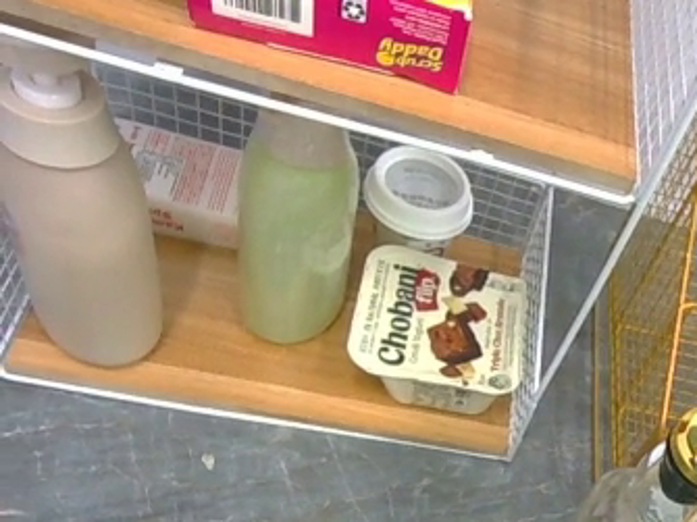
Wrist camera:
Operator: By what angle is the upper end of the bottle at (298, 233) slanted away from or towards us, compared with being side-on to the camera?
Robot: 41° towards
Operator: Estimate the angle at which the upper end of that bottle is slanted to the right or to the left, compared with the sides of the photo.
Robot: 3° right
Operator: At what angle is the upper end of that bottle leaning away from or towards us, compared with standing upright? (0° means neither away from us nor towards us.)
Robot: 7° away
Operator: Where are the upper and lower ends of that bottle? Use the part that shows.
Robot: (304, 117) and (293, 342)
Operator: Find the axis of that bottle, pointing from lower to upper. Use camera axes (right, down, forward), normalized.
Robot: x=0.11, y=-0.75, z=-0.66
